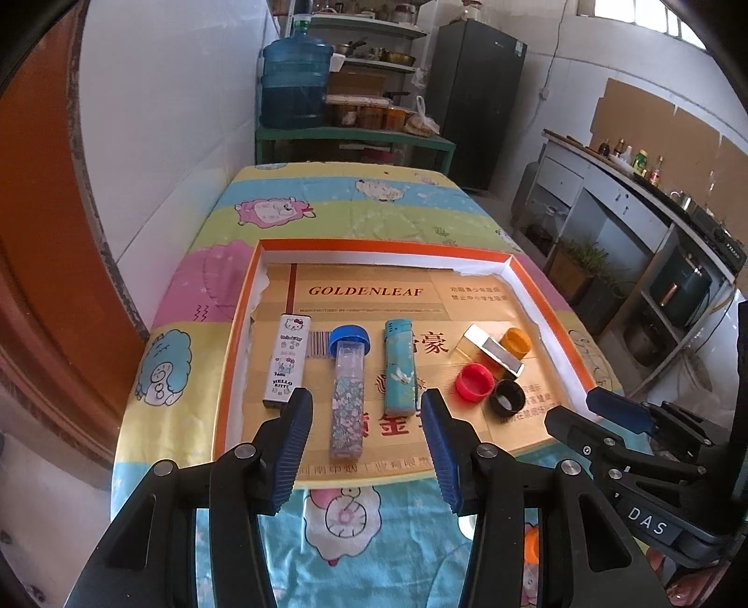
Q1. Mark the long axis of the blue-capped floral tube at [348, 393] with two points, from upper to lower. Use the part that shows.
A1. [349, 325] and [347, 462]

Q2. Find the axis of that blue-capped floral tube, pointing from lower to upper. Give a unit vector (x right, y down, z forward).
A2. (-0.04, -0.72, 0.70)

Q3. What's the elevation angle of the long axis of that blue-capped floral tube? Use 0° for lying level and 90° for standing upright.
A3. 3°

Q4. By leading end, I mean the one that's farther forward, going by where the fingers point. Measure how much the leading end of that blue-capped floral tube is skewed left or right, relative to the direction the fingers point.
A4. 1° left

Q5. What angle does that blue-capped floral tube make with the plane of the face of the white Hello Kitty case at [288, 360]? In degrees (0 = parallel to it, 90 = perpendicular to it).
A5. 1°

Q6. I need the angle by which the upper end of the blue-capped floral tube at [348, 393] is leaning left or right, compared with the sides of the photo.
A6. 1° right

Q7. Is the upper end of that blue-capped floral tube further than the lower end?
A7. yes

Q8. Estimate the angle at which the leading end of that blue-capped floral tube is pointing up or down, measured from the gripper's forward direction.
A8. 34° up

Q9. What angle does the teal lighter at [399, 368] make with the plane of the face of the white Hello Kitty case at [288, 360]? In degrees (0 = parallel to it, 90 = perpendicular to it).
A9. 1°

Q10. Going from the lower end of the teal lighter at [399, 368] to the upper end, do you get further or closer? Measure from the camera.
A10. further

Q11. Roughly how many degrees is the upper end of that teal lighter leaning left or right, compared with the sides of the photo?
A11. 2° left

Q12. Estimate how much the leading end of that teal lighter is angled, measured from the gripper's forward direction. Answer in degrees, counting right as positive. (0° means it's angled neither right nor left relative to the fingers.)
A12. 3

